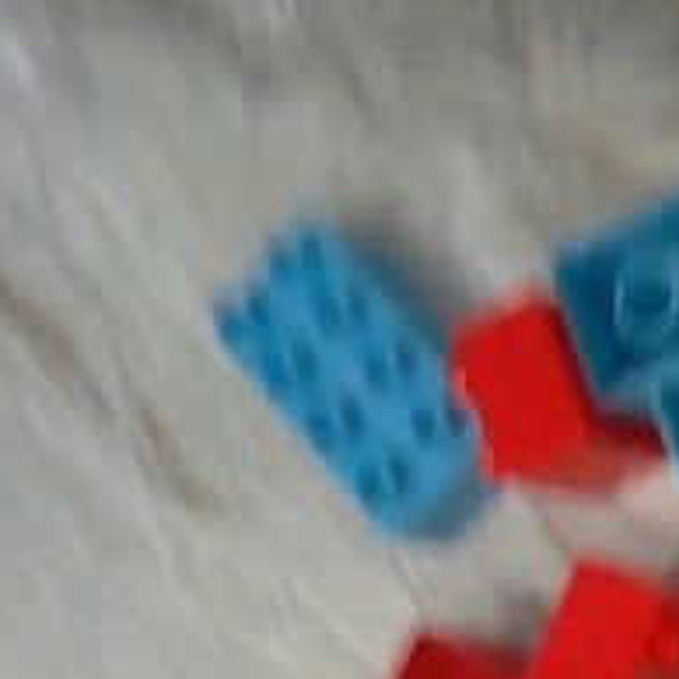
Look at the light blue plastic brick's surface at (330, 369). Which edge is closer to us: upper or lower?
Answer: the lower edge
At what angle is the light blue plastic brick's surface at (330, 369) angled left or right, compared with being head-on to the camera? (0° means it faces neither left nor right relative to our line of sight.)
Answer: 42° left
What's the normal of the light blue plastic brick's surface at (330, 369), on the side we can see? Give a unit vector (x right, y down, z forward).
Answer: (-0.66, -0.19, -0.73)
